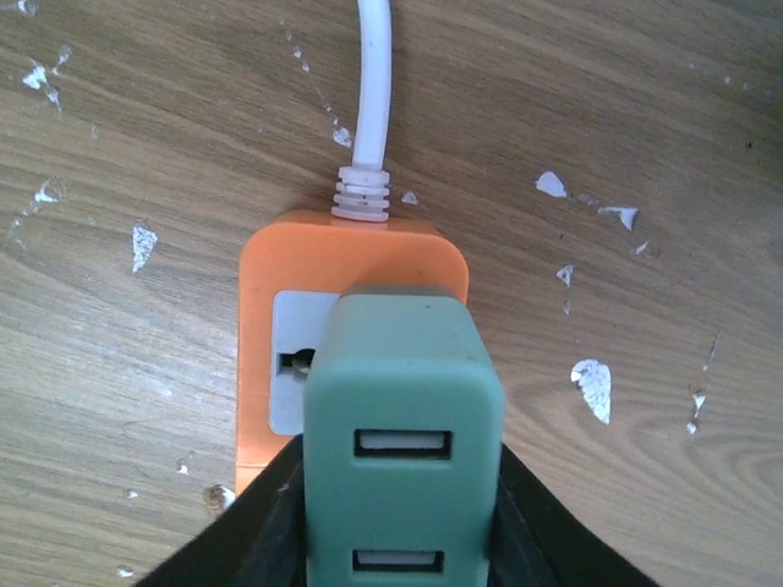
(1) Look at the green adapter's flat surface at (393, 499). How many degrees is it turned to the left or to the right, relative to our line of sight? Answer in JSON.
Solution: {"direction": "right", "degrees": 2}
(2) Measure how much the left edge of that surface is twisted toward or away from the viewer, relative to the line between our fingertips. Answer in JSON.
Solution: {"direction": "toward", "degrees": 2}
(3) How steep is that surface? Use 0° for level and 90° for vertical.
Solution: 3°
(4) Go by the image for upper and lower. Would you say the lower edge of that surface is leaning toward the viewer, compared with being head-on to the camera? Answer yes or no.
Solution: no
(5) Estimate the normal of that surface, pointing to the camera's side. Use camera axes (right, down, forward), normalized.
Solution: x=0.03, y=0.20, z=-0.98
